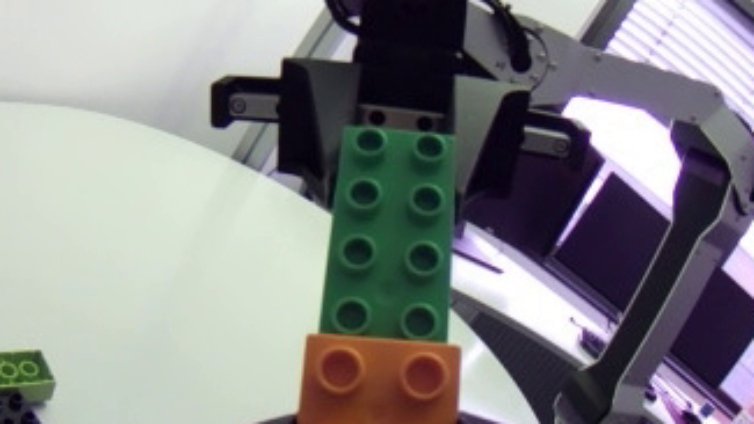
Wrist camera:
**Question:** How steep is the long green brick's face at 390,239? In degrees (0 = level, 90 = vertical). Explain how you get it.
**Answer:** Normal (right, down, forward): x=0.03, y=-0.43, z=-0.90
Up: x=0.53, y=-0.83, z=-0.20
Result: 57°.

